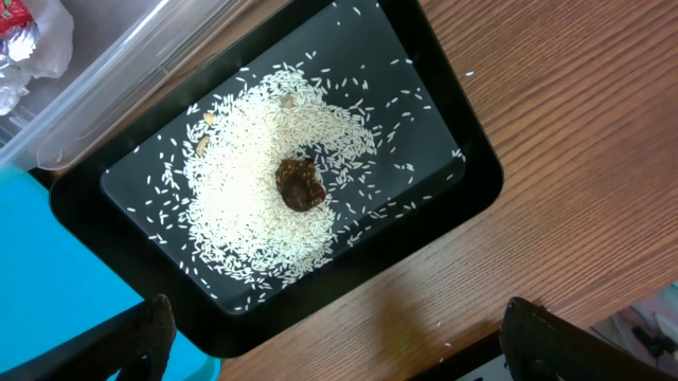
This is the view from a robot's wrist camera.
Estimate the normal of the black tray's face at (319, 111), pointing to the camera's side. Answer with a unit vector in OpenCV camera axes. [0.09, 0.34, -0.94]
